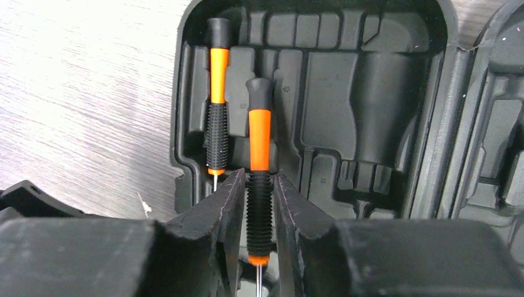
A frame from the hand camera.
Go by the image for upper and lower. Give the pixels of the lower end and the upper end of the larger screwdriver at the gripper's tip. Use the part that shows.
[259, 296] and [259, 78]

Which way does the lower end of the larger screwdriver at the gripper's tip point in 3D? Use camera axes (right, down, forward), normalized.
[0.00, 1.00, -0.09]

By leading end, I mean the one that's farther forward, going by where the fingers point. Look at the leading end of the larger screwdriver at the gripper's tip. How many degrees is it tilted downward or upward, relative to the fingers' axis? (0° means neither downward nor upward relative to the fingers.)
Upward by 35 deg.

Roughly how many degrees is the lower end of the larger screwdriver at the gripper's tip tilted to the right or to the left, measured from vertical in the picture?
0 deg.

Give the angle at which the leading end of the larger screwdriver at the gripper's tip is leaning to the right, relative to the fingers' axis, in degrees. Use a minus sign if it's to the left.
0

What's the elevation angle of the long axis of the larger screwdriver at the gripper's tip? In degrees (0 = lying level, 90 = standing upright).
16 deg.

